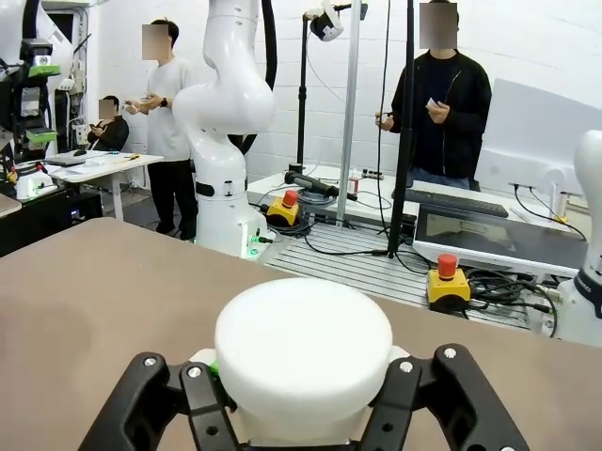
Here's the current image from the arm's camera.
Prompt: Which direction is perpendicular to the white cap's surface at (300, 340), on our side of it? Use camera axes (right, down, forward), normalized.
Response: [-0.07, -0.90, -0.43]

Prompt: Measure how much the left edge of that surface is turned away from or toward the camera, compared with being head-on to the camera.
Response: away from the camera by 5°

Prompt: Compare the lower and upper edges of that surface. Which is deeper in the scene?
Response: the upper edge

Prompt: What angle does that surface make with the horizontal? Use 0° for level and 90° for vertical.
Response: 8°

